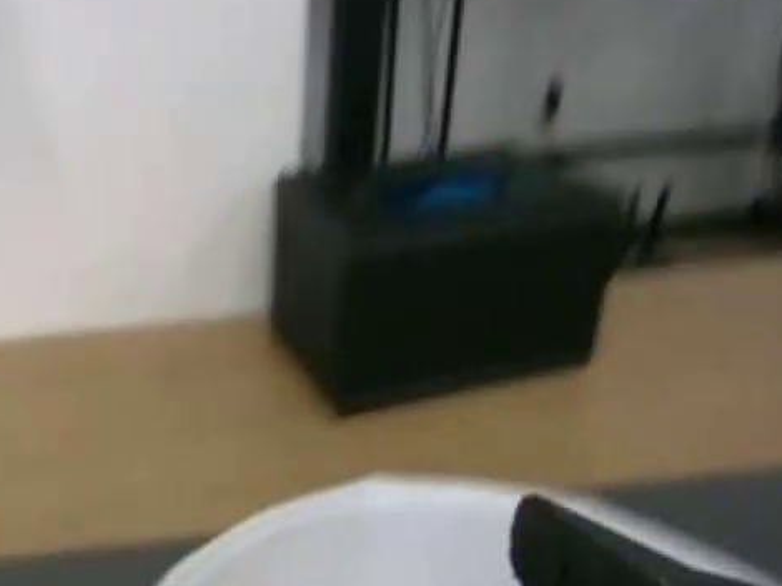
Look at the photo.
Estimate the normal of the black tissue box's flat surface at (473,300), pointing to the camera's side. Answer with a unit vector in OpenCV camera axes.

x=0.48, y=0.36, z=-0.80

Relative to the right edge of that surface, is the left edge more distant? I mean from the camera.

Nope

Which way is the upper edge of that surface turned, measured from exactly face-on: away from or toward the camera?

Toward

